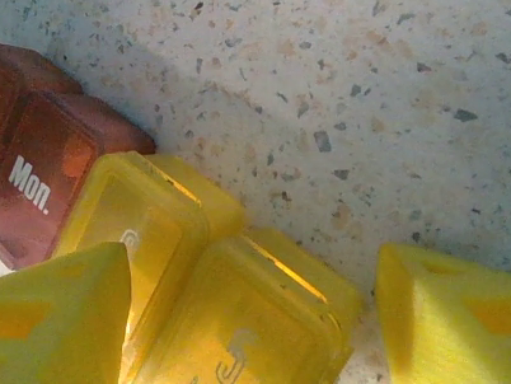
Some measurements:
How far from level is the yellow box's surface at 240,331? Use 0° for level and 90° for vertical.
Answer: 1°
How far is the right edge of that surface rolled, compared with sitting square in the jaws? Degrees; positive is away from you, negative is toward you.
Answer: -28
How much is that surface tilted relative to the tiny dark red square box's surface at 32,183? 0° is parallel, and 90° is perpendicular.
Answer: 3°
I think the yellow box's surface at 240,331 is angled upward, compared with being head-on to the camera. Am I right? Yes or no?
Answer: no
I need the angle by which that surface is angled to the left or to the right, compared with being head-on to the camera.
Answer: to the left by 31°
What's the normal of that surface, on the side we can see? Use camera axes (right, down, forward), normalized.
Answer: [-0.46, 0.13, -0.88]
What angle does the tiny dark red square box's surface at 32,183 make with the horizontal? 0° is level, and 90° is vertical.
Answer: 1°
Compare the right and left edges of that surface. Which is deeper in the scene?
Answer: the left edge
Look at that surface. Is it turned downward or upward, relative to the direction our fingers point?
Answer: upward
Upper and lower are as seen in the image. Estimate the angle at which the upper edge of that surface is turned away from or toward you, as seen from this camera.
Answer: toward me by 5°
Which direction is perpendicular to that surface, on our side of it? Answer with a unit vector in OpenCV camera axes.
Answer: [-0.44, 0.10, -0.89]
